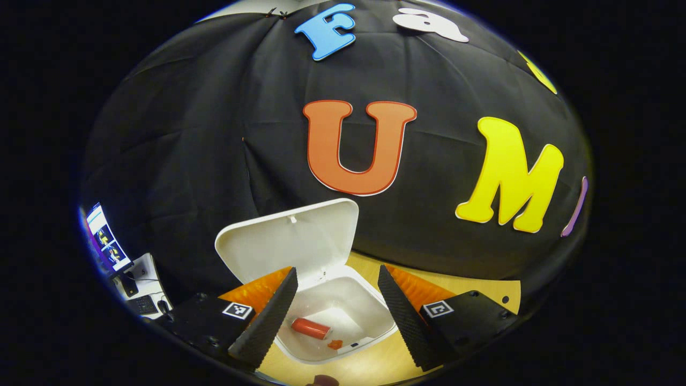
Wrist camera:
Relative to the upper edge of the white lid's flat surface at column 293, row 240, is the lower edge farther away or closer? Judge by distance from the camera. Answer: farther away
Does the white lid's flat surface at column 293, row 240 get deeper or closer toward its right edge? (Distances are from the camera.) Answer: deeper
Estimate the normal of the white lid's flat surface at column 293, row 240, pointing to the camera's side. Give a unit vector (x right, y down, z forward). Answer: x=0.57, y=0.46, z=-0.68
